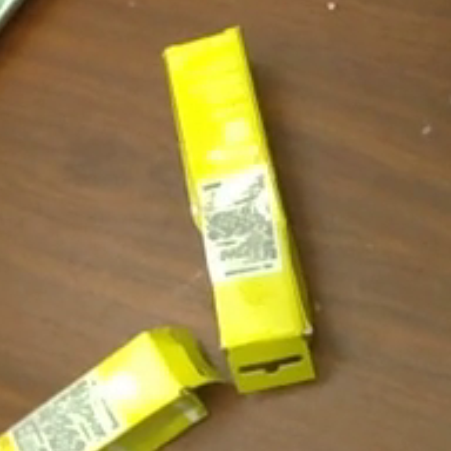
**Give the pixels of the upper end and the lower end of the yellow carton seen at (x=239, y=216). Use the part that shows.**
(x=202, y=36) and (x=273, y=387)

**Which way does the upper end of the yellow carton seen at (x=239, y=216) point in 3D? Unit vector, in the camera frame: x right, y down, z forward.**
(-0.18, -0.90, 0.39)

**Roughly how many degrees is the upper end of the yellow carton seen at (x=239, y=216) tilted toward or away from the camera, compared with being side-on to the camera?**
24 degrees away.

